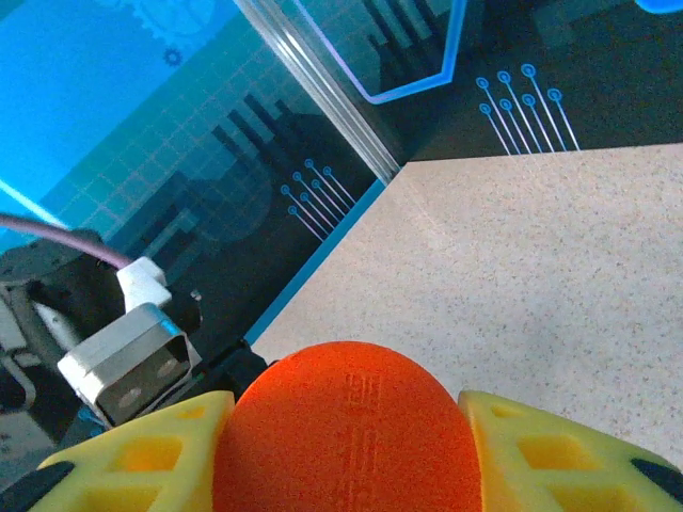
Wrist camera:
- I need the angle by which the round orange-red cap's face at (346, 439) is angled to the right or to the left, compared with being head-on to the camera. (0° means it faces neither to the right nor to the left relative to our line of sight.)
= 1 degree right.
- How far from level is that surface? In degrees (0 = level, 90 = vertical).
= 43 degrees.
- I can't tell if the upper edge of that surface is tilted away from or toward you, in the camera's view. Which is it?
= Away.
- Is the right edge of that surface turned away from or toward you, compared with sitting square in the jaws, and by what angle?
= 2 degrees away.
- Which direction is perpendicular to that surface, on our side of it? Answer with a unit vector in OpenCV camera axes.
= x=0.01, y=-0.60, z=-0.80
